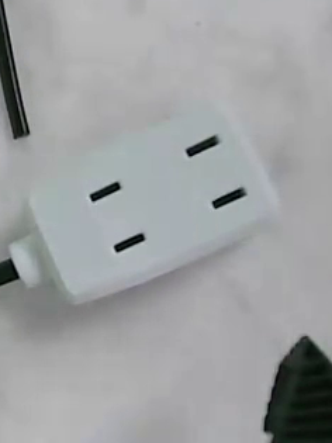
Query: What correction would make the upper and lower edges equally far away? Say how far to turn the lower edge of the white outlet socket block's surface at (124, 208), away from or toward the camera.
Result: turn it away from the camera by 6 degrees
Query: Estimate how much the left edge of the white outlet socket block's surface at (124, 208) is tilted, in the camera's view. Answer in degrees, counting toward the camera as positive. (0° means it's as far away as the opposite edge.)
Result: 3
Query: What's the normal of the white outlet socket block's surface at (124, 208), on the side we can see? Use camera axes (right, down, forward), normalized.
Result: (0.11, -0.08, -0.99)
